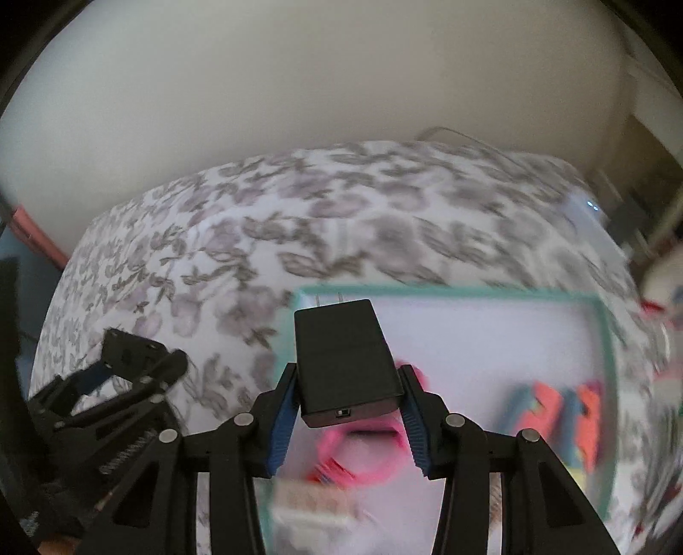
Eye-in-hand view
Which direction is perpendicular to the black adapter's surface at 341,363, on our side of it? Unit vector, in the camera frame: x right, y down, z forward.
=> (-0.14, -0.59, -0.80)
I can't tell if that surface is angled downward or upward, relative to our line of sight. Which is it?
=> upward
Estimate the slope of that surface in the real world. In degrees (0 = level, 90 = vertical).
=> 5°
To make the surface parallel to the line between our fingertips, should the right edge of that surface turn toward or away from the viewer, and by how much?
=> turn it away from the viewer by 8°
